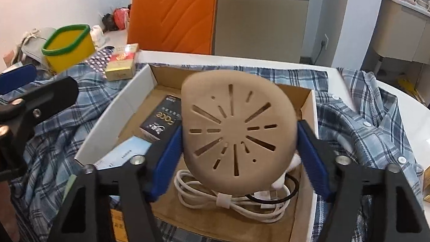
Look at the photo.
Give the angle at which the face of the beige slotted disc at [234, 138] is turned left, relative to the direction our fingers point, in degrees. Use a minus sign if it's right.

4

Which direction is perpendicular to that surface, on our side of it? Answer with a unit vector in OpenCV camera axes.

x=-0.18, y=-0.06, z=-0.98

